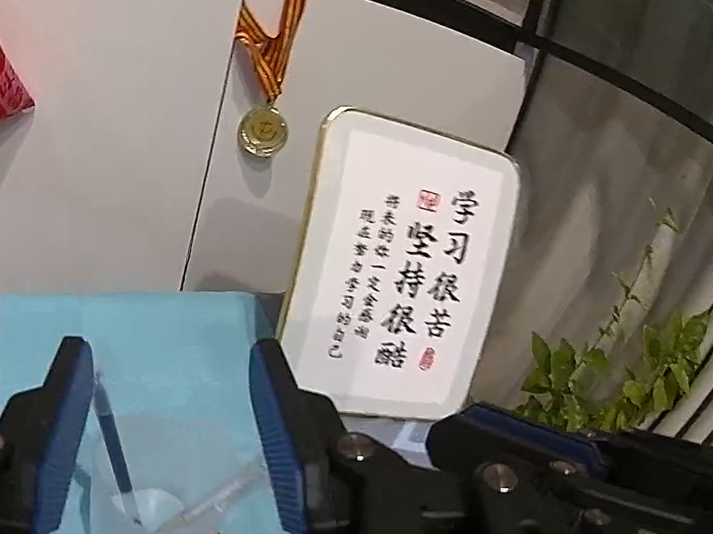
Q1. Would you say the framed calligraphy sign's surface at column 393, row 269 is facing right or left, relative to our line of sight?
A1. right

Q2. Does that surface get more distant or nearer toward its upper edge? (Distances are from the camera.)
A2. nearer

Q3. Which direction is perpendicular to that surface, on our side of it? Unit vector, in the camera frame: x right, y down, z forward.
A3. [0.34, 0.17, -0.93]

